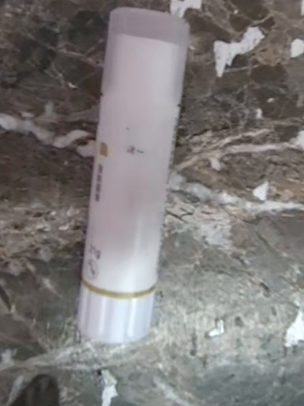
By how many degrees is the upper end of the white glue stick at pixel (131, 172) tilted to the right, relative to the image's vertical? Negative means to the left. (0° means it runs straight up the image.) 6
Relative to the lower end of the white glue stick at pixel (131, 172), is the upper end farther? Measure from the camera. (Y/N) N
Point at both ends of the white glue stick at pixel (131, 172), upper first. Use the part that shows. (148, 9) and (113, 345)
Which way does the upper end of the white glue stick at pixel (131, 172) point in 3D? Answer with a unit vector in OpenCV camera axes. [0.11, -0.96, -0.25]
